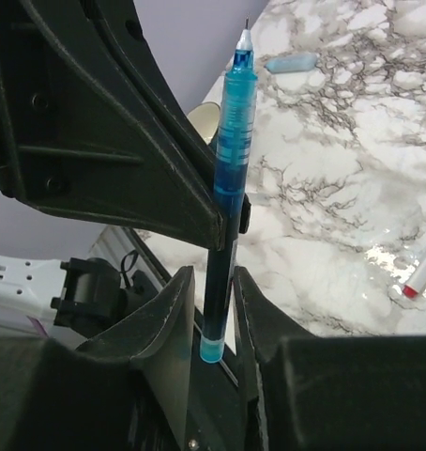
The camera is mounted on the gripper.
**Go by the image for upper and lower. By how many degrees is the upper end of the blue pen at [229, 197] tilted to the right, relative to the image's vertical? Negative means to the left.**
6

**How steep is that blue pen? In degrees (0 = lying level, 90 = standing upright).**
37 deg.

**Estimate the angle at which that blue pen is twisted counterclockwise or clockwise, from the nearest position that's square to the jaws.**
6 deg clockwise.

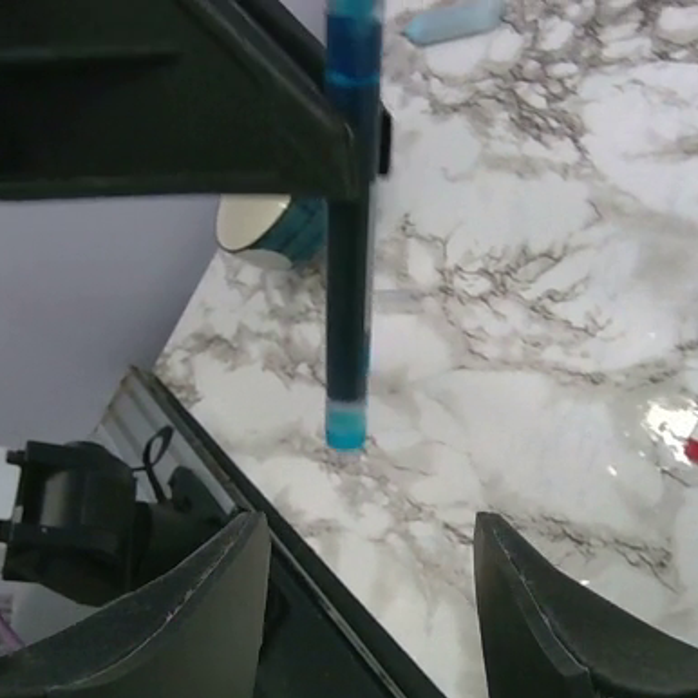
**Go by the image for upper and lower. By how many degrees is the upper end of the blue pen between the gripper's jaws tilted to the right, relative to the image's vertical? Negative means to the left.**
3

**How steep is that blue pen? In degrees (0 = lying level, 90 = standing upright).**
37 deg.

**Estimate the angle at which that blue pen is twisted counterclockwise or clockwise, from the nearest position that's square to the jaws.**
6 deg clockwise.

